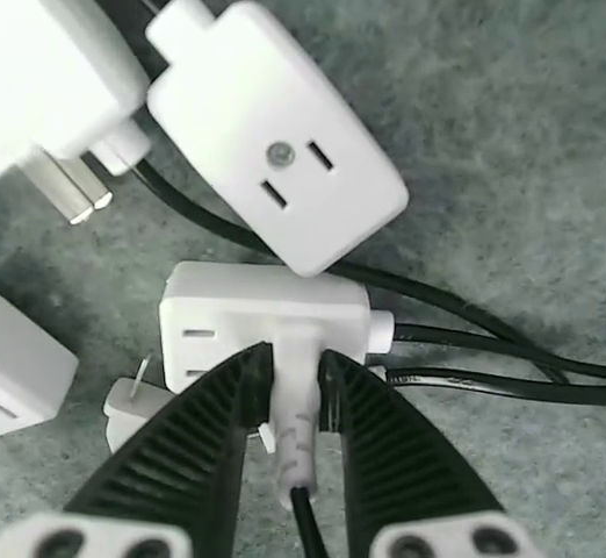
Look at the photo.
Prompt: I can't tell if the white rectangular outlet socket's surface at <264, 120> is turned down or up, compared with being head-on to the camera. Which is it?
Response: Down

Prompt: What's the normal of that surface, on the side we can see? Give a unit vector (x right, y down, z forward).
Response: [-0.04, 0.45, -0.89]

